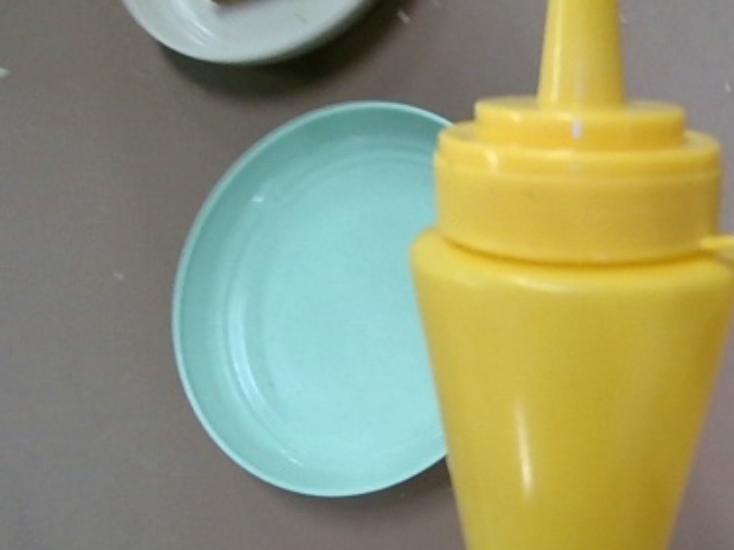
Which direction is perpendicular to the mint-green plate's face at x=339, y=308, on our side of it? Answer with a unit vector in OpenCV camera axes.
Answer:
(-0.51, -0.27, -0.82)
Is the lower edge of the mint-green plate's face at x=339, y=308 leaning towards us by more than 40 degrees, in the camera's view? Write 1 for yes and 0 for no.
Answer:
0
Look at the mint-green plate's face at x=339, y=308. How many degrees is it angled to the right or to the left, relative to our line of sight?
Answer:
34 degrees to the left
